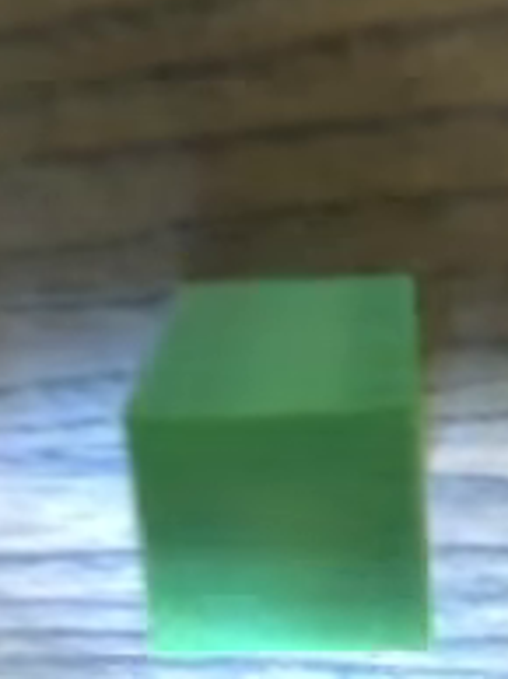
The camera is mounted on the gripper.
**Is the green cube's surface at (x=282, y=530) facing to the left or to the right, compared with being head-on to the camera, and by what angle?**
6° to the left

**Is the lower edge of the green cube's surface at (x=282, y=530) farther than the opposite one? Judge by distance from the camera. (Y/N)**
Y

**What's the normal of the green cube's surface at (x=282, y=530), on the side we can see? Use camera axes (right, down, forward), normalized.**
[-0.11, 0.43, -0.90]

